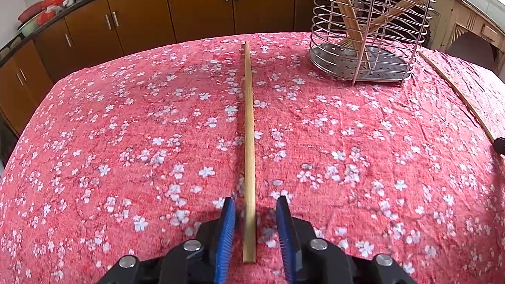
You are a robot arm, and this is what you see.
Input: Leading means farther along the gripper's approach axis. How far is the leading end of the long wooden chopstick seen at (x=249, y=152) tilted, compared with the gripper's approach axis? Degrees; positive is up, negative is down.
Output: 36
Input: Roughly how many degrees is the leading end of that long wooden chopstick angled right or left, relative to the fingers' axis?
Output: left by 2 deg
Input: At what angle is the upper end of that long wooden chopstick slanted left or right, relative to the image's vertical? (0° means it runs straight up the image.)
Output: left by 1 deg
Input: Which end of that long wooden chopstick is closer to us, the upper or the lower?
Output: the lower end
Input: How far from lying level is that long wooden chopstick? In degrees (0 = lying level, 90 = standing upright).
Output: 0 deg
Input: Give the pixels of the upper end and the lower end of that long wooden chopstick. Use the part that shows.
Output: (x=248, y=41) and (x=251, y=263)
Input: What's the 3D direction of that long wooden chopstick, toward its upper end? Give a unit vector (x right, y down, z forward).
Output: (-0.02, -0.76, 0.65)
